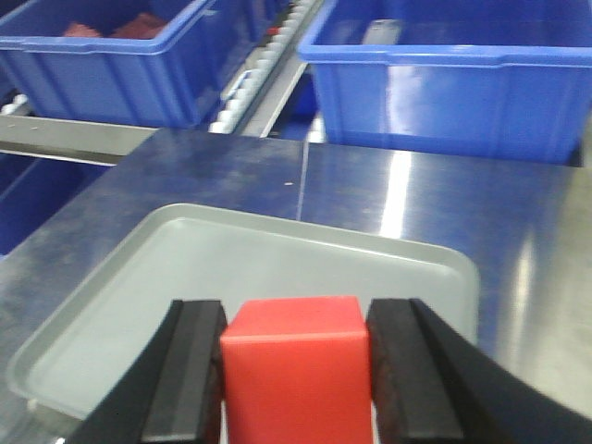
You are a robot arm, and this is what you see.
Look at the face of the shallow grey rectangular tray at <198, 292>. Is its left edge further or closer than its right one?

further

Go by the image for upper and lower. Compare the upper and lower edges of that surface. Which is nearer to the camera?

lower

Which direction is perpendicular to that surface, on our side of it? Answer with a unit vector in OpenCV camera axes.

[-0.10, -0.76, -0.64]

